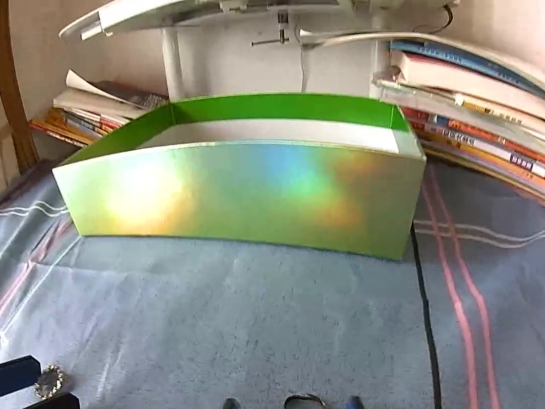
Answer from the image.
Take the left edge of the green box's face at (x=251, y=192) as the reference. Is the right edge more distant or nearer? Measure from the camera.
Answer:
Nearer
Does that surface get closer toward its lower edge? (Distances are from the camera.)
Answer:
No
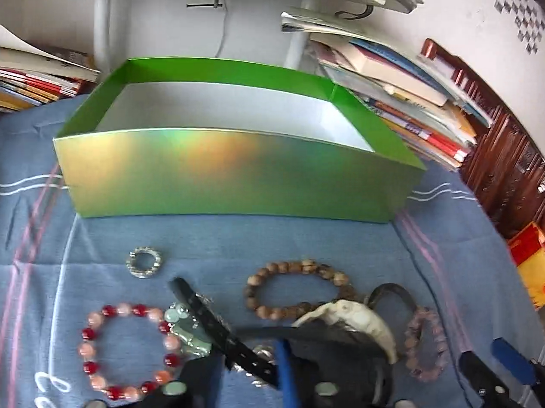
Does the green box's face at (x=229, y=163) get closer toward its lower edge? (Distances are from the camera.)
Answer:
No
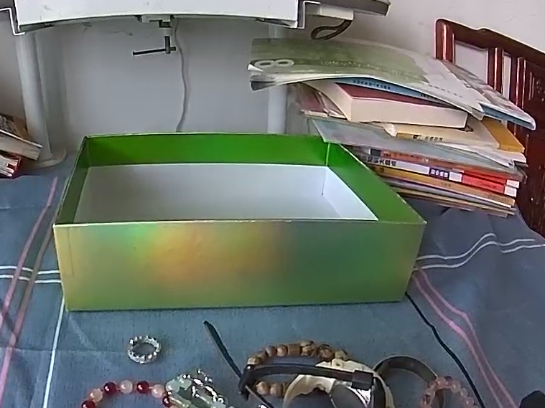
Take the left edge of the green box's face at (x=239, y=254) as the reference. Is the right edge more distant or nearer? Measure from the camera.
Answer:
More distant
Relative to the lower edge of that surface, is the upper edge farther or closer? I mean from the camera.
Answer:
Closer
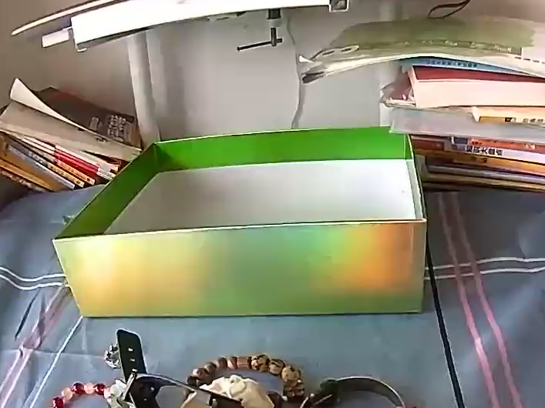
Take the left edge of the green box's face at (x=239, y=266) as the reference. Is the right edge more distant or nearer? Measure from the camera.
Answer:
Nearer
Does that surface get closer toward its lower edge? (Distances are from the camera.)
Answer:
No
